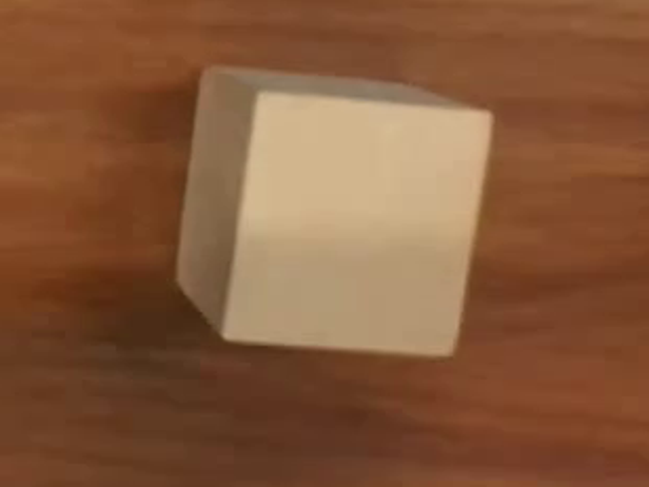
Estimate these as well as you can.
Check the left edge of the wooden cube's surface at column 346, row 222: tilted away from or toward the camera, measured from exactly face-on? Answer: Toward
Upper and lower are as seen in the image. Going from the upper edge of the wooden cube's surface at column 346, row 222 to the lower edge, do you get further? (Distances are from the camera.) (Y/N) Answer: Y
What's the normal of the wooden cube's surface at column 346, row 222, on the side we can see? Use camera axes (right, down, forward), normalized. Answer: x=0.25, y=0.25, z=-0.94
